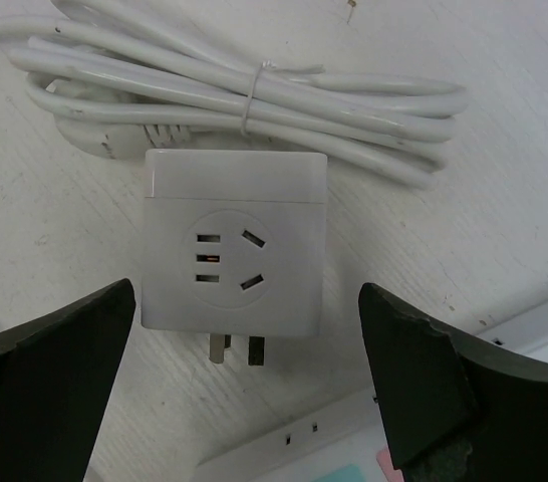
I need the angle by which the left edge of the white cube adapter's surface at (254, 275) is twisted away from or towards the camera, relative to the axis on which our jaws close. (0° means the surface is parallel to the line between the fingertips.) away by 5°
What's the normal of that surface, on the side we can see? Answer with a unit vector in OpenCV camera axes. x=-0.06, y=0.06, z=-1.00
